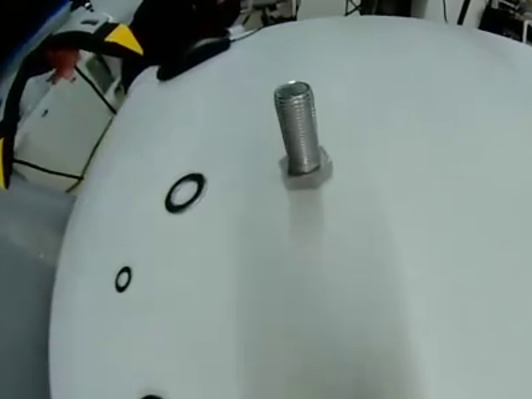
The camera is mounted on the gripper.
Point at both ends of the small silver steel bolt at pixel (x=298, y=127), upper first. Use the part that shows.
(x=292, y=81) and (x=306, y=174)
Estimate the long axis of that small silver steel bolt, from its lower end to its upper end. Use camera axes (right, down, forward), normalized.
[-0.25, -0.62, -0.75]
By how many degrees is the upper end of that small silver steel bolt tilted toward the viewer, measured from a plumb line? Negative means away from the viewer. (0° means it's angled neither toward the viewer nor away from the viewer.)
-2
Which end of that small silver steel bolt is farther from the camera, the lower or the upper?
lower
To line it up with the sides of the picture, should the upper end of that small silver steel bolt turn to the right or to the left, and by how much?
turn it 8° right
